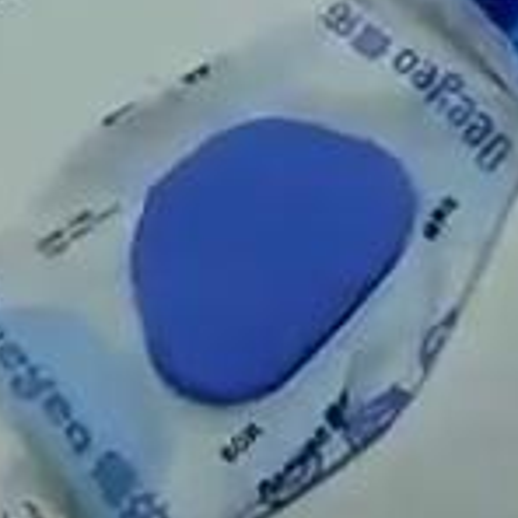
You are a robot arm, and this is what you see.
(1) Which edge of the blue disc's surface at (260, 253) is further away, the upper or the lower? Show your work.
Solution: Normal (right, down, forward): (0.25, -0.39, -0.89)
Result: Upper
